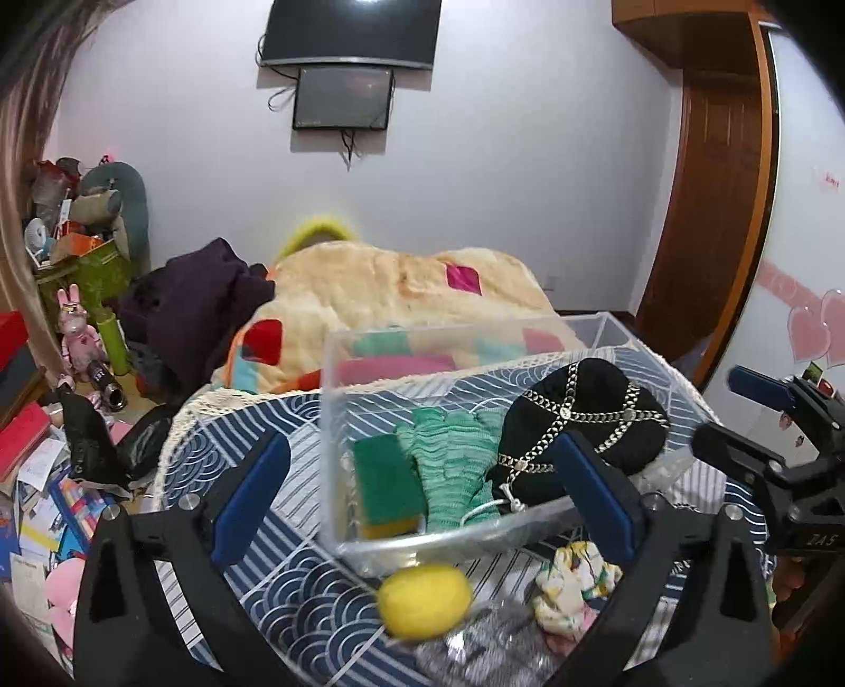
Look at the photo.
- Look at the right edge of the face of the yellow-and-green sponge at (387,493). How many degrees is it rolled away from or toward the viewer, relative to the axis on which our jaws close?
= Toward the viewer by 2 degrees
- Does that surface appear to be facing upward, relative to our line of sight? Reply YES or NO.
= YES
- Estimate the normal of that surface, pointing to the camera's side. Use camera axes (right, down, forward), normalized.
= x=-0.03, y=-0.83, z=-0.55
